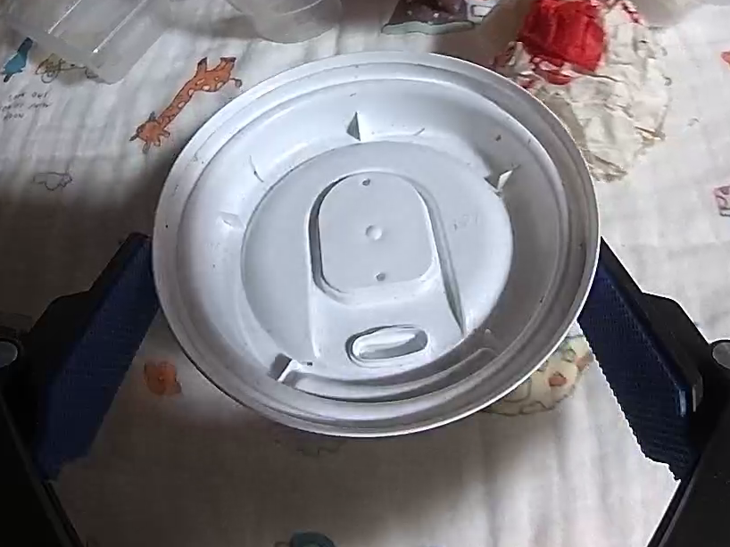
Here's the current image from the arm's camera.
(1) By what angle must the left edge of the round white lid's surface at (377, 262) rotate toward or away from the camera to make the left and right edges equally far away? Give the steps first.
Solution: Normal (right, down, forward): x=-0.07, y=-0.32, z=-0.94
Result: turn it 3 degrees toward the camera
